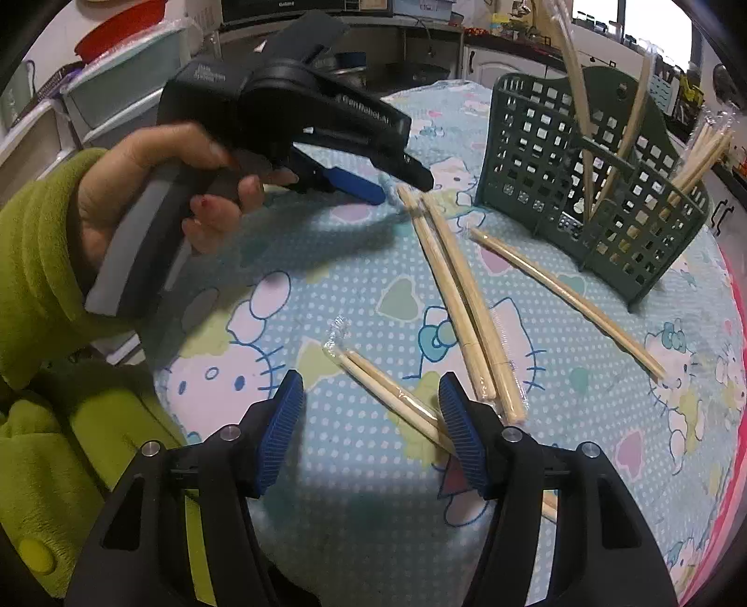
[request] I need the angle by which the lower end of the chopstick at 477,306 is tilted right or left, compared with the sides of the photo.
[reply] Right by 22 deg.
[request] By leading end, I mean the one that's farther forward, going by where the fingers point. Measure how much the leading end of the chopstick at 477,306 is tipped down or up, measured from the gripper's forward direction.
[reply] Up by 40 deg.
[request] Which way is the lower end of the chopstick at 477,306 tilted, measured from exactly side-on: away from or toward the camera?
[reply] Toward.
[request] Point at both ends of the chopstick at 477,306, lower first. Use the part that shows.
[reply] 518,422 and 425,194
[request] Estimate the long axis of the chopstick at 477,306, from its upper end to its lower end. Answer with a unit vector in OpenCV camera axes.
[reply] [0.14, 0.80, -0.58]
